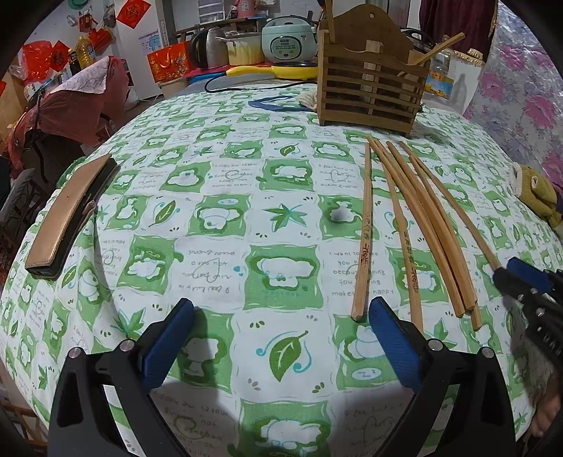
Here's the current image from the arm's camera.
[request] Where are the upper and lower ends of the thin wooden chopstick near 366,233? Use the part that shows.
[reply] 366,144 and 356,321
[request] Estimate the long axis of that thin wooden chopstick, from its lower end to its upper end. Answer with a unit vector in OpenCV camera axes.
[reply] (0.30, -0.73, 0.62)
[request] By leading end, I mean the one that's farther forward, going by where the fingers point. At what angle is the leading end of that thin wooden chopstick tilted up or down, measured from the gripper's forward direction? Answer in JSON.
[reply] {"direction": "up", "degrees": 37}
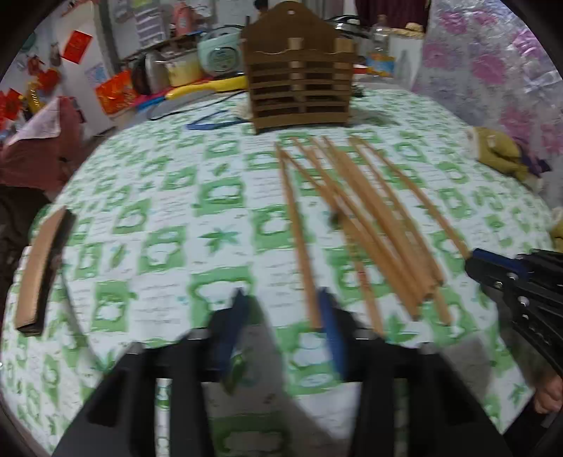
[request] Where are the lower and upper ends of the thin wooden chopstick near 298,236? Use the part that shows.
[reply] 317,329 and 277,143
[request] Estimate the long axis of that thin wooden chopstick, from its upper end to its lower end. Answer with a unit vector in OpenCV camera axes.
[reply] (0.12, 0.75, -0.65)
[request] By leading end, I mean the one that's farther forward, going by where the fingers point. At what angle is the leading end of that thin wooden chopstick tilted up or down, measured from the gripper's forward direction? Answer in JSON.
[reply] {"direction": "up", "degrees": 36}
